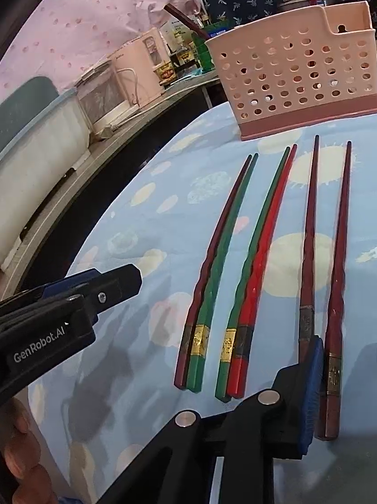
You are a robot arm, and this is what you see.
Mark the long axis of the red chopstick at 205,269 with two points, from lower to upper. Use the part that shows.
178,388 and 250,155
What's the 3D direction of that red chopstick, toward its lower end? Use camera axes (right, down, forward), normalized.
(-0.31, 0.75, -0.59)
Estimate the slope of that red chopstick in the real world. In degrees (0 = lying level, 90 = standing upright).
1 deg
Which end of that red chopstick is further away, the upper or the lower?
The upper end
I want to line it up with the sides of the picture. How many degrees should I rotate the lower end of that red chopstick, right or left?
Turn it 17 deg right
